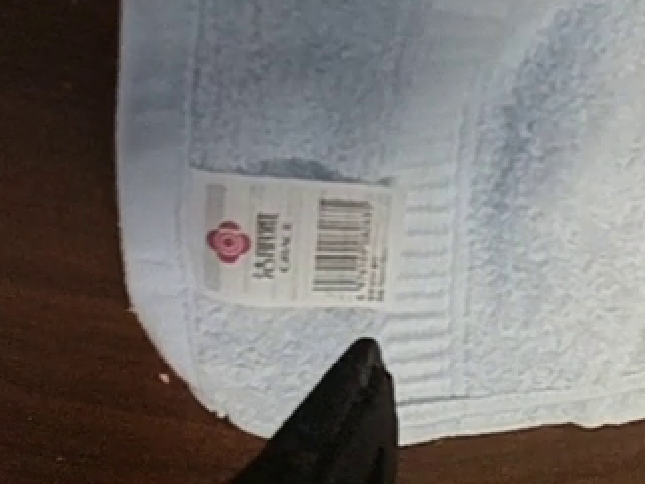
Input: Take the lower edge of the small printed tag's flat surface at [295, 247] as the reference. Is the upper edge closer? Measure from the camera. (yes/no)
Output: yes
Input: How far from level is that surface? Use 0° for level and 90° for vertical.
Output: 4 degrees
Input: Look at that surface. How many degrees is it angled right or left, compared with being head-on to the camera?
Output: 2 degrees right
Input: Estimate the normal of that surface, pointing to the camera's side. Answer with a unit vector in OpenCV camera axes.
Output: (0.07, 0.42, -0.90)
